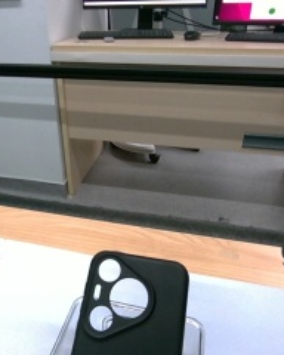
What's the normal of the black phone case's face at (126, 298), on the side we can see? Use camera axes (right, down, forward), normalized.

(-0.07, -0.47, -0.88)

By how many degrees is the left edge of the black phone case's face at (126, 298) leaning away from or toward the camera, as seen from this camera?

7 deg away from the camera

